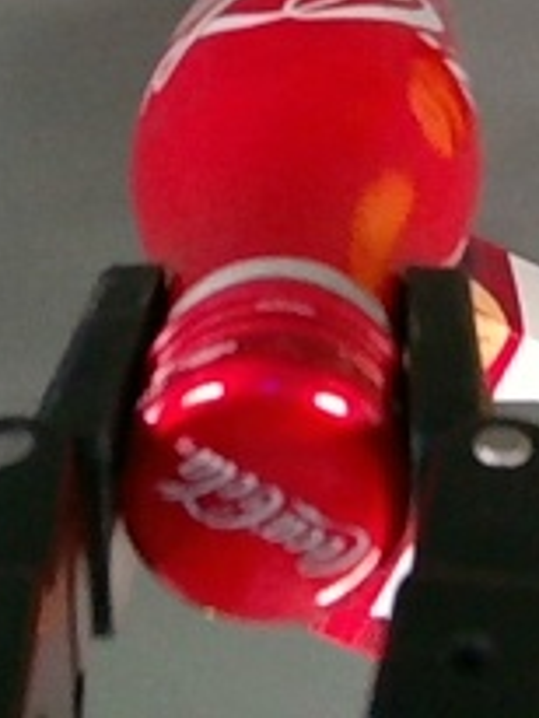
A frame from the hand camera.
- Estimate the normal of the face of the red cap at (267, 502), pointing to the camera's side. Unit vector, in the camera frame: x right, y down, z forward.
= (0.04, 0.44, -0.90)
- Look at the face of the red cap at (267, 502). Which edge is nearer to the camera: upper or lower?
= The upper edge
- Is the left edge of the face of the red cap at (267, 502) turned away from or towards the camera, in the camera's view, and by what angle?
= Towards the camera by 3°
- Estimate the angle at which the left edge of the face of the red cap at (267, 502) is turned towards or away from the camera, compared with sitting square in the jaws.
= Towards the camera by 6°
